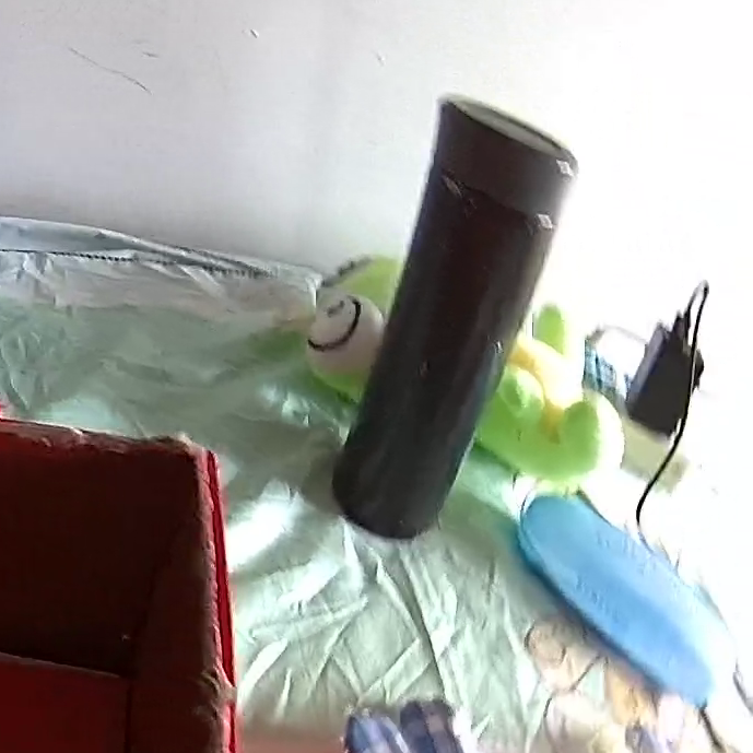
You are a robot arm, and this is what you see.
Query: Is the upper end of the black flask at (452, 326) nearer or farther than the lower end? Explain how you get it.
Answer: Ends: upper (511, 116); lower (369, 533)
Axis, lower to upper (right, down, forward): x=0.32, y=-0.82, z=-0.47
Result: Nearer.
